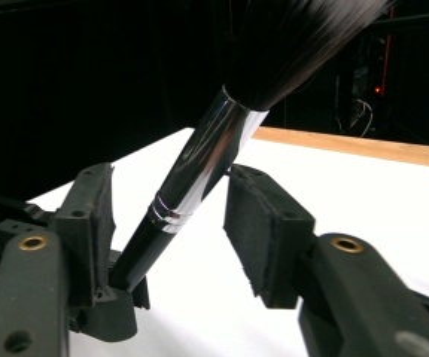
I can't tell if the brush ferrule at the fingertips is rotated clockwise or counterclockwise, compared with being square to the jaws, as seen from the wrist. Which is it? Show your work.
Ends: lower (158, 227); upper (245, 99)
Axis, upper to lower (right, down, forward): x=-0.50, y=0.69, z=0.52
Fingers: x=-0.21, y=-0.31, z=0.93
Result: clockwise
